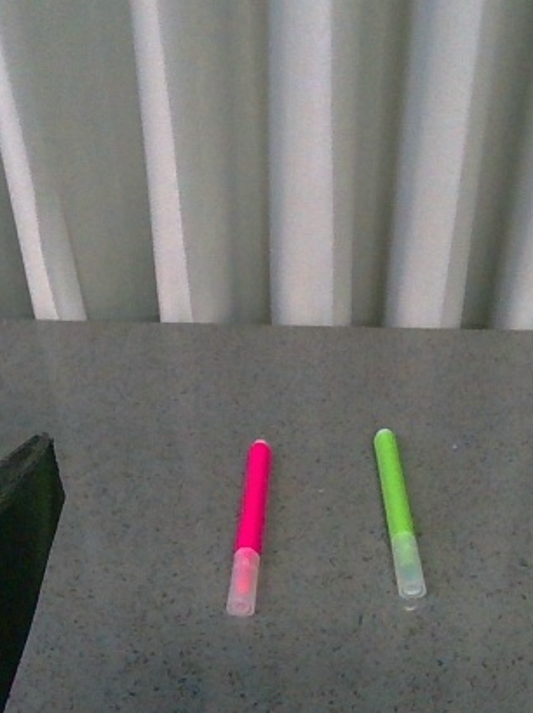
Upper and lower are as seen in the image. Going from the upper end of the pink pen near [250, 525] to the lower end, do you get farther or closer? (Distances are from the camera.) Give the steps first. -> Ends: lower [239, 616]; upper [261, 440]
Axis, upper to lower (right, down, forward): [-0.08, 0.58, -0.81]
Result: Closer
